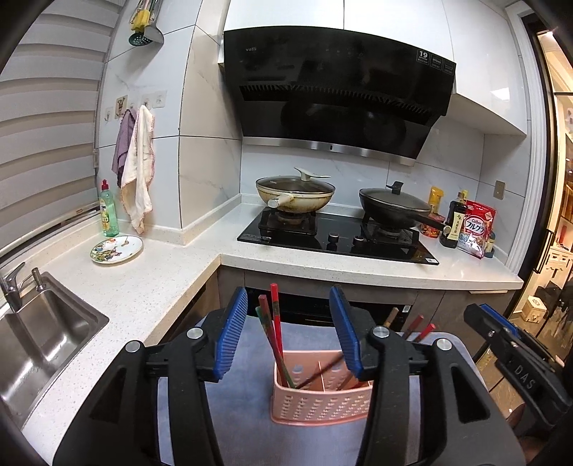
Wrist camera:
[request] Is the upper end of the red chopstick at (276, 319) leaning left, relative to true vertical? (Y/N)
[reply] Y
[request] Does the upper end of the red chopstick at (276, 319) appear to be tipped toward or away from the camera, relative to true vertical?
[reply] Away
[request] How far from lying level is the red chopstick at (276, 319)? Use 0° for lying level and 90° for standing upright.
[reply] 65°
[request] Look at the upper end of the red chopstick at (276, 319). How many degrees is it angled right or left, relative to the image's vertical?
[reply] 6° left
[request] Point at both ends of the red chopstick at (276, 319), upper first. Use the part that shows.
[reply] (273, 283) and (280, 355)
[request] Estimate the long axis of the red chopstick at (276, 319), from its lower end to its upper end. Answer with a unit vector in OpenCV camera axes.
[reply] x=-0.08, y=-1.00, z=0.02
